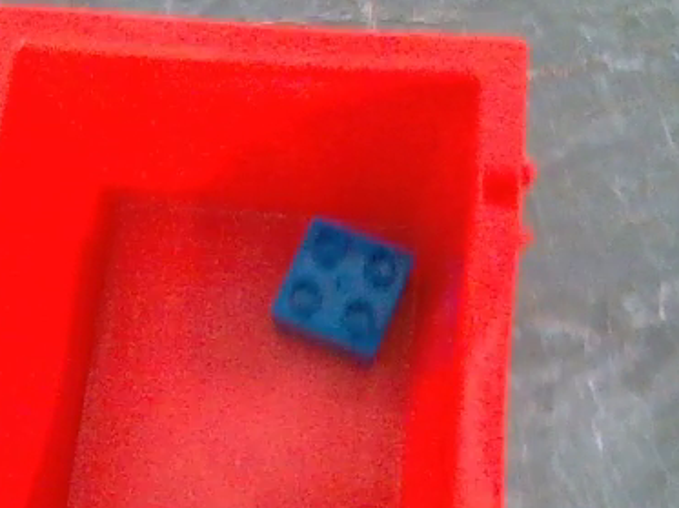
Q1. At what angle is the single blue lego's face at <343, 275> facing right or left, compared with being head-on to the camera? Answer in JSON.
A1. {"direction": "none", "degrees": 0}

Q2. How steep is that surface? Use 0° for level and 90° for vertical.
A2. 3 degrees

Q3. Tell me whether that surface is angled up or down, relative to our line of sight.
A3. up

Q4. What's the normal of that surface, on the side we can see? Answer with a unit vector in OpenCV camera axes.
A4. (0.00, -0.32, -0.95)

